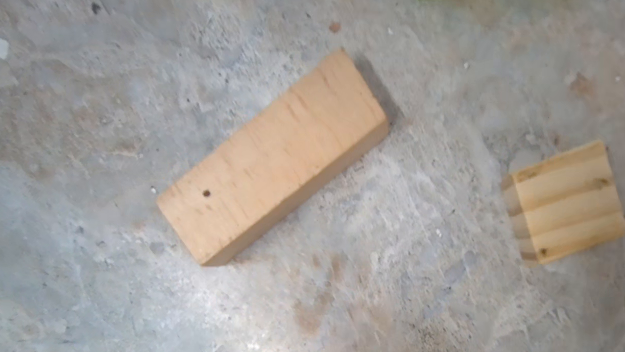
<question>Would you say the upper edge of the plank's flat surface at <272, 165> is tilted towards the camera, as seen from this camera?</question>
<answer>no</answer>
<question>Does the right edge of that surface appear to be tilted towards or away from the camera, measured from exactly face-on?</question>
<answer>towards</answer>
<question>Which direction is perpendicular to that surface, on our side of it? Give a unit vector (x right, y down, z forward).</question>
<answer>[-0.27, -0.24, -0.93]</answer>
